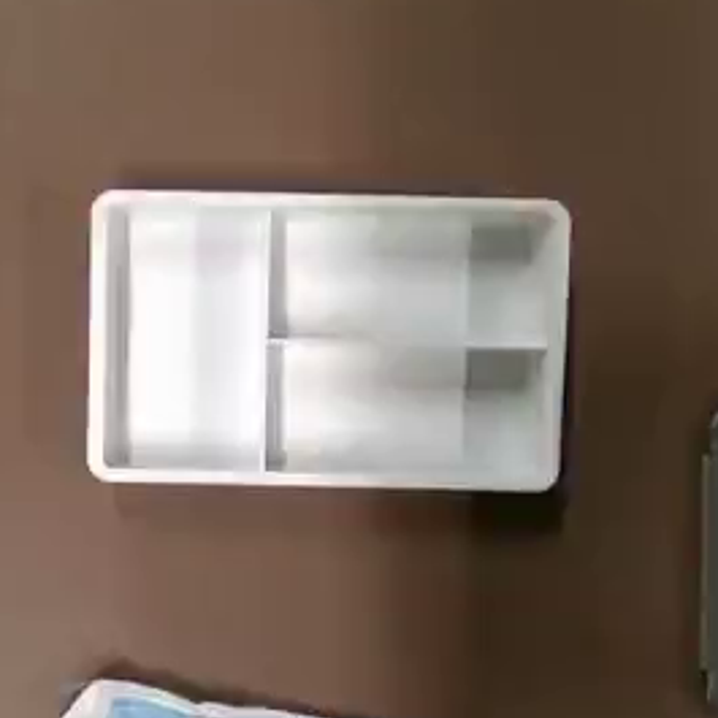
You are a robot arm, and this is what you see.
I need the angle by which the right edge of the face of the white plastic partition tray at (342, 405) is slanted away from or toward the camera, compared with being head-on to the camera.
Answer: 7 deg away
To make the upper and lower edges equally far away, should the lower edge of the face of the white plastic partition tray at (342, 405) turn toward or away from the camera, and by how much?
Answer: turn it 1 deg away from the camera
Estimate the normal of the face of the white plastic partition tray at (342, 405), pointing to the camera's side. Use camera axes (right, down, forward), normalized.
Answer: x=0.13, y=-0.05, z=-0.99
